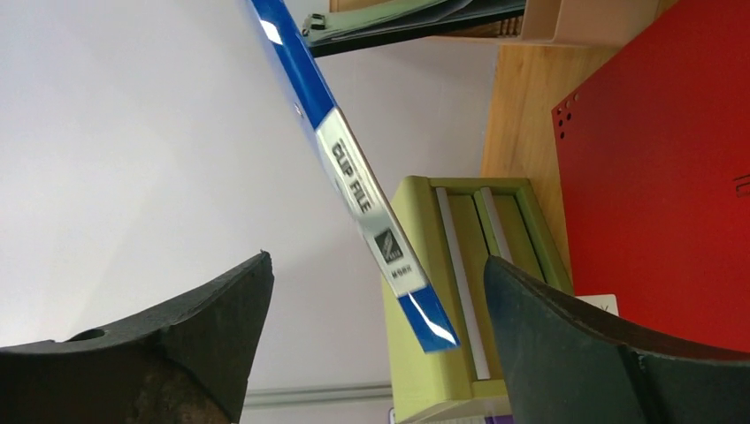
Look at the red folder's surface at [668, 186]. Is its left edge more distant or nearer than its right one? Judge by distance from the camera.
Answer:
More distant
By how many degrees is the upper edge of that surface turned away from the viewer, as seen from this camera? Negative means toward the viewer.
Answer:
4
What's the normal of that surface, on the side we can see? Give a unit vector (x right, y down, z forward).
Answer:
(-0.99, -0.02, -0.14)
